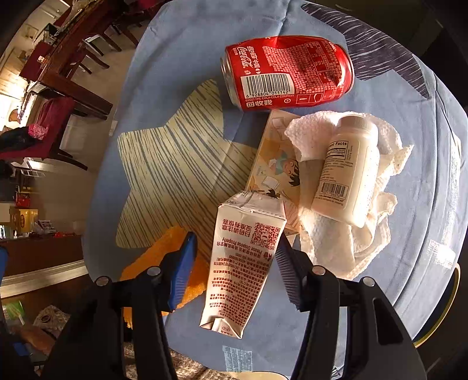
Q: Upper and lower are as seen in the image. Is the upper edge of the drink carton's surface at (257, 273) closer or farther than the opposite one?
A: closer
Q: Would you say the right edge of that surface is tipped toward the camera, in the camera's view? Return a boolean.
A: true
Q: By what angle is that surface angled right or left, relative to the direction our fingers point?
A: 18° left
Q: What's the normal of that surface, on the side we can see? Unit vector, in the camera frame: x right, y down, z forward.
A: x=-0.30, y=0.15, z=-0.94
